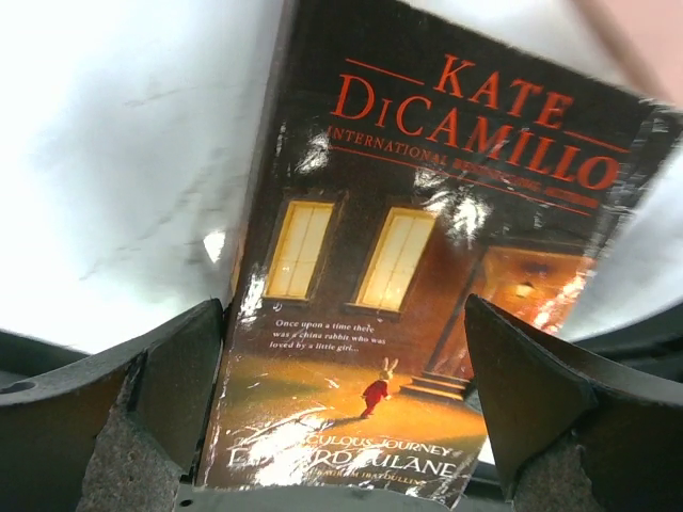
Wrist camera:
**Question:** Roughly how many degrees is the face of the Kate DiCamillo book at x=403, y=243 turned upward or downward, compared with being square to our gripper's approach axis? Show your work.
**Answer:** Normal (right, down, forward): [0.16, 0.44, -0.88]
Fingers: [0.01, -0.77, 0.64]
Result: Up by 23 degrees

